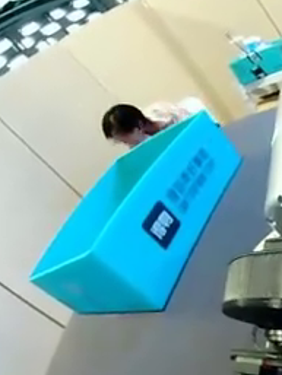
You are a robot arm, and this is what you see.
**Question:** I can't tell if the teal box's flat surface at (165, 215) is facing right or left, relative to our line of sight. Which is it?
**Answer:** right

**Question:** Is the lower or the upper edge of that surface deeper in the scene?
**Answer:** upper

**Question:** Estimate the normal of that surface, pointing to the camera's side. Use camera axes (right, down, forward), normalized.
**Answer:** (0.58, -0.29, -0.76)

